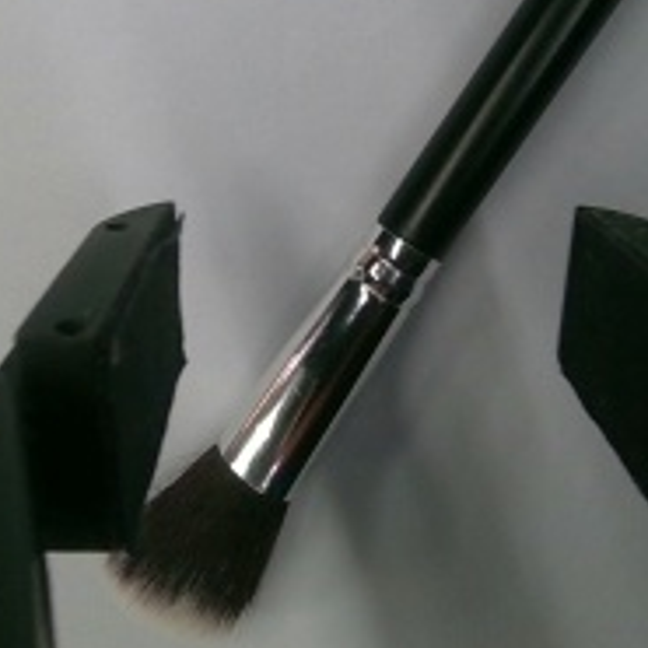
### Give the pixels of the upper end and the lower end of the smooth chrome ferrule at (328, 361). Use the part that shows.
(410, 246) and (243, 479)

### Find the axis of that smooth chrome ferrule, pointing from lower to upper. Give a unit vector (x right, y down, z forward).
(0.56, -0.79, -0.23)

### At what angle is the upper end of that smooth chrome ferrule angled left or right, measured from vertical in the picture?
36° right

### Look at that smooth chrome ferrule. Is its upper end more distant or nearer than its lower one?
nearer

